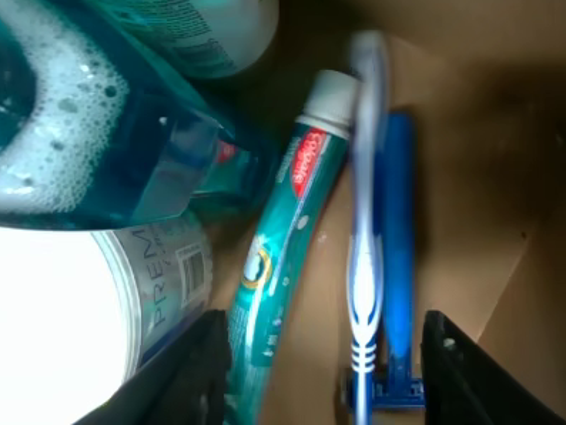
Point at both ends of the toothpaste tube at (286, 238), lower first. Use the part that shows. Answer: (226, 423) and (340, 73)
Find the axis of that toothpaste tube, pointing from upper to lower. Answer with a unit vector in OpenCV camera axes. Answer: (-0.31, 0.95, 0.04)
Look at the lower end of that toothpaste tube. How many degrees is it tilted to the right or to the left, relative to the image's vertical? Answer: 18° to the left.
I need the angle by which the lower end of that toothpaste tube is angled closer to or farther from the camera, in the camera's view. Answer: 6° farther from the camera.
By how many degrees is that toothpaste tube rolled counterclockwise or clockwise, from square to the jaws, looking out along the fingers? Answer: 20° clockwise.
